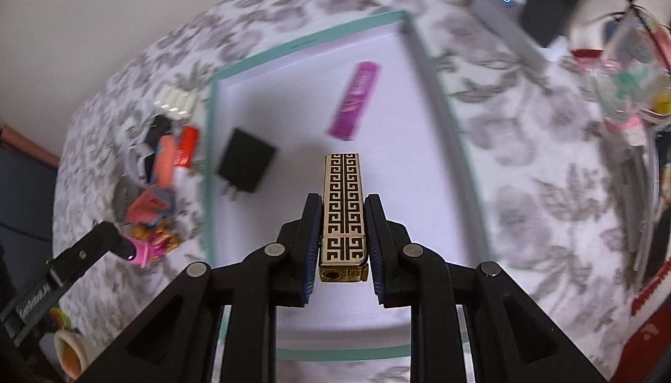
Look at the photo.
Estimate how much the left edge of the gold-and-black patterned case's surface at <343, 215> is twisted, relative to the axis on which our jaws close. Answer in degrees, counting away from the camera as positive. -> 1
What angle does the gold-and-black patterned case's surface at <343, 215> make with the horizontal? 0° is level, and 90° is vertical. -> 40 deg.
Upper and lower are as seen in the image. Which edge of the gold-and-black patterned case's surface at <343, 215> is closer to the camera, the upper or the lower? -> The lower edge.
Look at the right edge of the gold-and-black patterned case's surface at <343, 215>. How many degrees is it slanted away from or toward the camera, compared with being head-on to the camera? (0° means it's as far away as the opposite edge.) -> Toward the camera by 1 deg.
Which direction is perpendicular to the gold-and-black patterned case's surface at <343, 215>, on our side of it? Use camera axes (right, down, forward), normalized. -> x=-0.03, y=-0.73, z=-0.68
